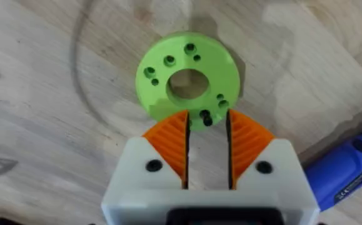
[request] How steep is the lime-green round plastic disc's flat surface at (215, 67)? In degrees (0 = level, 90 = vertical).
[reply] 1°
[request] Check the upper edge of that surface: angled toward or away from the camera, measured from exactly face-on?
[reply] Toward
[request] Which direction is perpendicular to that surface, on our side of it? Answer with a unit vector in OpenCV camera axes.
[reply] [-0.03, 0.50, -0.87]
